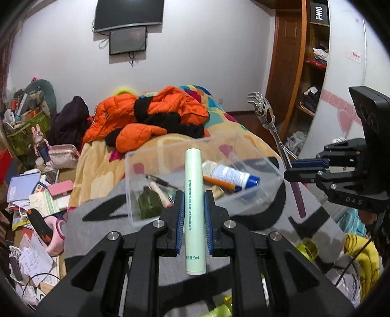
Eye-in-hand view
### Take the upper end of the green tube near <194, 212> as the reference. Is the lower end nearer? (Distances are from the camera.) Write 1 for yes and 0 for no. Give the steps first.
Ends: lower <195, 275>; upper <193, 148>
Axis, upper to lower (right, down, forward): [0.02, 0.85, -0.52]
Result: 1

